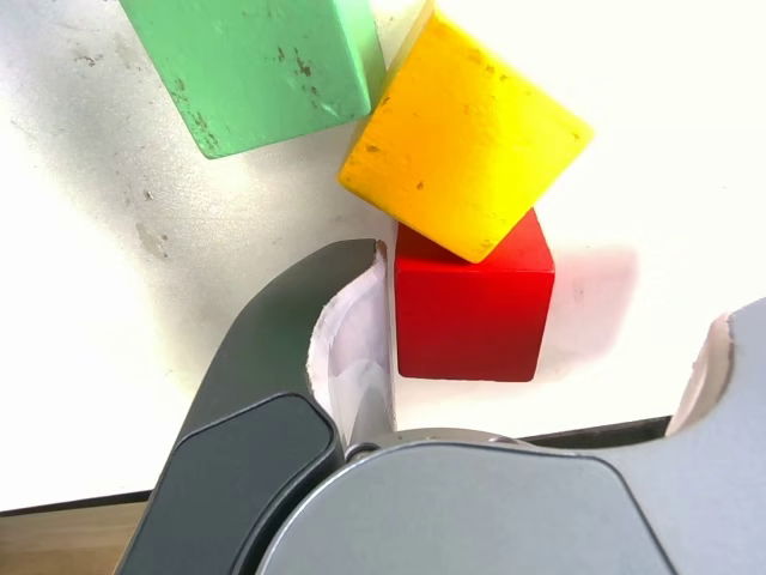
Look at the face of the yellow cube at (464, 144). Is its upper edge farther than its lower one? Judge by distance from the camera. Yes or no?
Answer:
no
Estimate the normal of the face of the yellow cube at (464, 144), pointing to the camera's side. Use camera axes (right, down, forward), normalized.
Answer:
(-0.10, 0.61, -0.78)
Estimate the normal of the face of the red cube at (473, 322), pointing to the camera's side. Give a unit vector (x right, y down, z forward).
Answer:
(-0.10, 0.56, -0.82)
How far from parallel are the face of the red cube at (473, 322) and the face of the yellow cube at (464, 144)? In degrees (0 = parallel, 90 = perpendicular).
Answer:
3 degrees
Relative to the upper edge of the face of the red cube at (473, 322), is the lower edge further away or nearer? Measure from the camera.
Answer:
further away
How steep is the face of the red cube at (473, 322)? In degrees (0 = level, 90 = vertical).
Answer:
3 degrees
